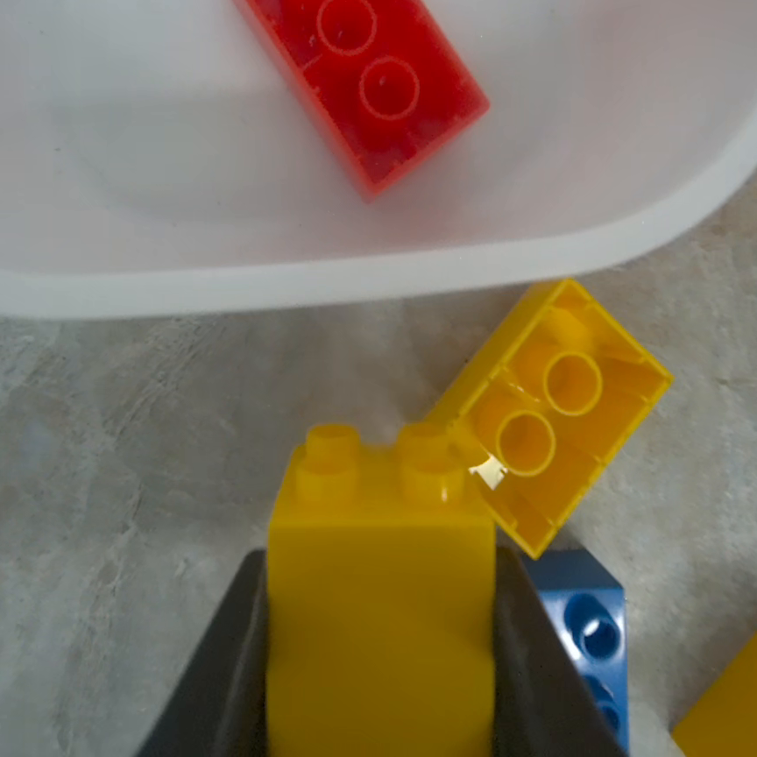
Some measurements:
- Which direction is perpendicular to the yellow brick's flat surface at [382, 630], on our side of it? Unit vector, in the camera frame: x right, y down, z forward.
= [-0.02, 0.15, -0.99]
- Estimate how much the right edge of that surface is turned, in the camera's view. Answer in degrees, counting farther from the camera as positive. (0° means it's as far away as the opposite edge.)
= -1
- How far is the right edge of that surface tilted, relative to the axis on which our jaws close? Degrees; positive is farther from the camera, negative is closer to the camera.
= -2
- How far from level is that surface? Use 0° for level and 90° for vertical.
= 6 degrees
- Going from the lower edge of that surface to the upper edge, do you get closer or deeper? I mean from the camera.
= closer
